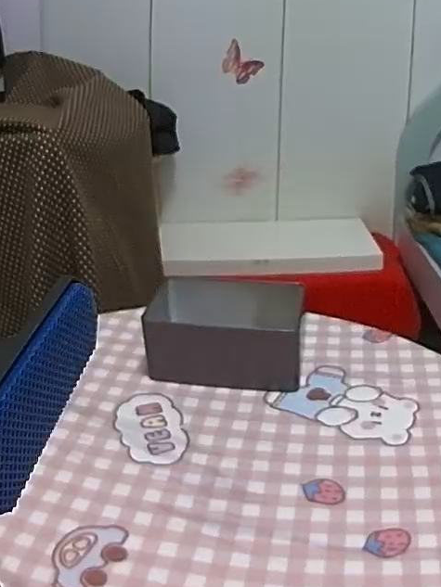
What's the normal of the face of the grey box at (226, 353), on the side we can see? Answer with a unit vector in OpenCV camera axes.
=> [-0.19, 0.45, -0.87]
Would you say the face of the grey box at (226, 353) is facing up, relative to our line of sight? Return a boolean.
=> false
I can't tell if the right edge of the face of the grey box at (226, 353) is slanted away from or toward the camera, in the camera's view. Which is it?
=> toward
